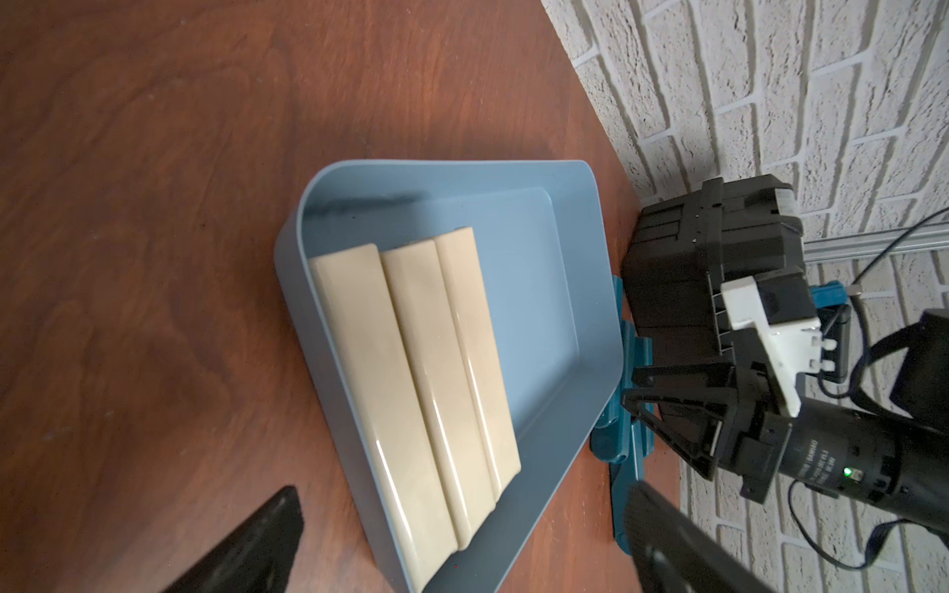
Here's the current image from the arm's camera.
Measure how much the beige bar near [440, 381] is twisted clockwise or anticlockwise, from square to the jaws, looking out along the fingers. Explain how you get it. Ends: upper [407, 244]; lower [480, 542]
Axis, lower to upper (right, down, forward): x=-0.22, y=-0.96, z=-0.19
Fingers: x=-0.02, y=-0.44, z=0.90
Result: anticlockwise by 13 degrees
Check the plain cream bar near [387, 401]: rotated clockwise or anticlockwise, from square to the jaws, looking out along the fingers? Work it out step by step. Ends: upper [346, 249]; lower [436, 581]
Axis, lower to upper (right, down, forward): x=-0.21, y=-0.96, z=-0.20
Fingers: x=-0.02, y=-0.44, z=0.90
Result: anticlockwise
